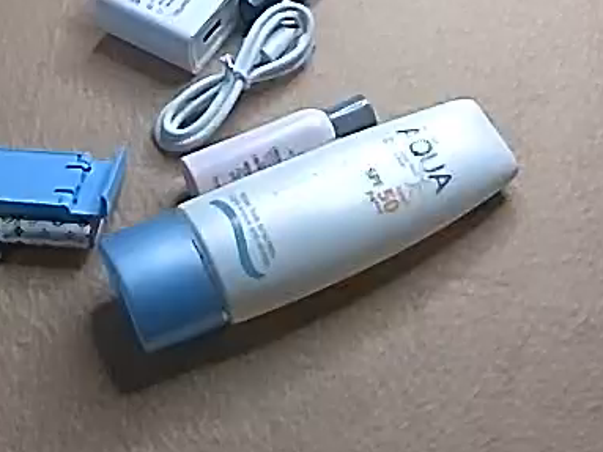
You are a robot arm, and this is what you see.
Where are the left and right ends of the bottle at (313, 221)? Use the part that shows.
(121, 302) and (501, 130)
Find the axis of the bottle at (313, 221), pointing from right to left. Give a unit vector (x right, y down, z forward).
(-0.88, 0.40, -0.26)
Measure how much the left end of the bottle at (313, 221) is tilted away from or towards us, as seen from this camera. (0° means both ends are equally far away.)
17° towards
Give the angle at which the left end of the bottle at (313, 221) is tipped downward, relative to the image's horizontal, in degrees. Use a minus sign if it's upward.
24
